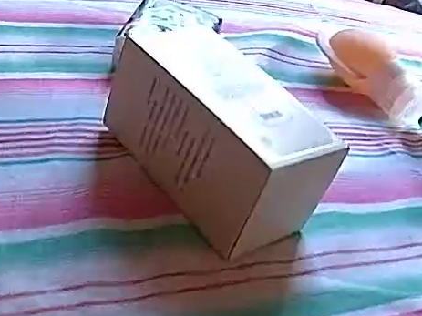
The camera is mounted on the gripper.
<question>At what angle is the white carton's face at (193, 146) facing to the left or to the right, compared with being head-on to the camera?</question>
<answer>left by 45°</answer>
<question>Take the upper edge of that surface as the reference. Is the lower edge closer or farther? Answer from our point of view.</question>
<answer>farther</answer>
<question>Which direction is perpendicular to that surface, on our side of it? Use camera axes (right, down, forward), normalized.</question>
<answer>(-0.68, 0.19, -0.71)</answer>
